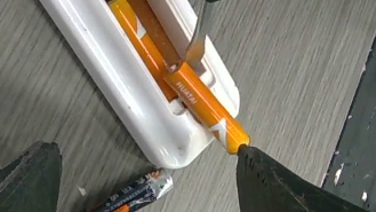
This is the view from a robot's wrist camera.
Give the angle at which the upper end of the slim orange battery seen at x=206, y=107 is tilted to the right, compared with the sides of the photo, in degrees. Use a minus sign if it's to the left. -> -40
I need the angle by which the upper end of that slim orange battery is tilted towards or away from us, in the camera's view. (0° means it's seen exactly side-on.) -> towards us by 23°
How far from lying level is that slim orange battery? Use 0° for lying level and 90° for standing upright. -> 4°
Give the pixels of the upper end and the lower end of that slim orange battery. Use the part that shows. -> x=172, y=66 and x=241, y=149
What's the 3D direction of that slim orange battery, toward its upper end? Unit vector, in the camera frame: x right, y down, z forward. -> [-0.60, -0.71, -0.36]
